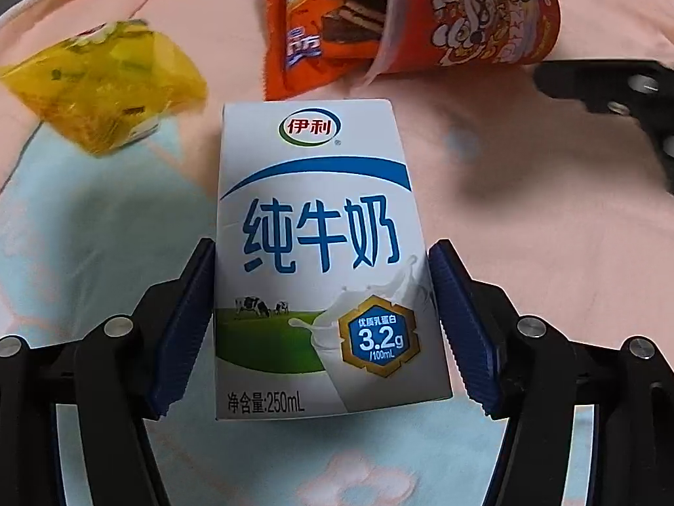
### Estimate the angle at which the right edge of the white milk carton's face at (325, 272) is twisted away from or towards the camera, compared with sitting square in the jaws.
away by 2 deg

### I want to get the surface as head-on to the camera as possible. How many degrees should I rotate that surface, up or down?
turn it down by 18 deg

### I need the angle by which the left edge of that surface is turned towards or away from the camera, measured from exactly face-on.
towards by 3 deg

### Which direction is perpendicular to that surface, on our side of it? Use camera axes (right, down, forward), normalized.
[0.08, -0.36, -0.93]

